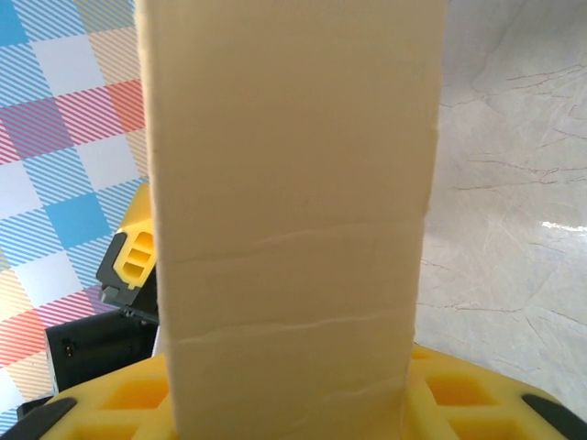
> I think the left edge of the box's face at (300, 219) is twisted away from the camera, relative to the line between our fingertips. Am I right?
No
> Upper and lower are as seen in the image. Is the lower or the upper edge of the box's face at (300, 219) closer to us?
The upper edge
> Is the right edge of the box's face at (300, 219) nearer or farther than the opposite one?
Farther
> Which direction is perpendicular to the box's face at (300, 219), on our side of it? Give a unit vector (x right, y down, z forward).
[0.18, 0.17, -0.97]
